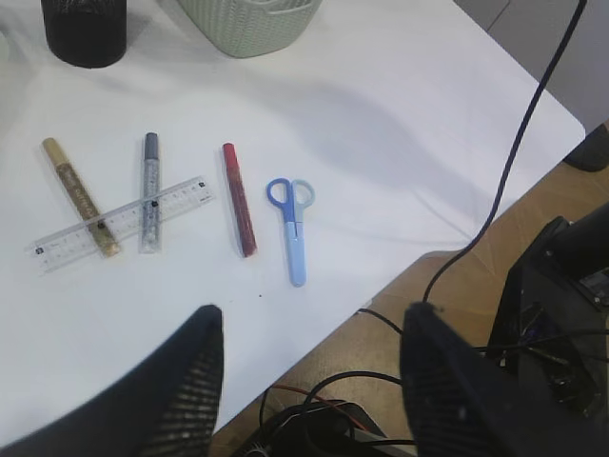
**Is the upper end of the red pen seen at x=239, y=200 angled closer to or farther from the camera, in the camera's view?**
farther from the camera

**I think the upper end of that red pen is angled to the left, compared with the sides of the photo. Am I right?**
yes

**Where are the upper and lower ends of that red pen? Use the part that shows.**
x=227, y=143 and x=251, y=256

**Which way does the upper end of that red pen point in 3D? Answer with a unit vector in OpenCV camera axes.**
x=-0.24, y=-0.87, z=0.42

